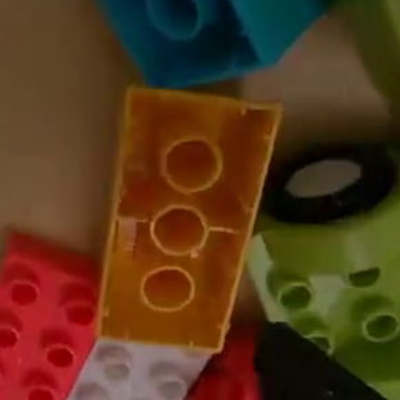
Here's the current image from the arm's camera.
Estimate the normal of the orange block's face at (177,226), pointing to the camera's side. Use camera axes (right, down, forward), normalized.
(0.07, 0.42, -0.91)

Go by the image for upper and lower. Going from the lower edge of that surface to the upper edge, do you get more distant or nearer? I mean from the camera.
nearer

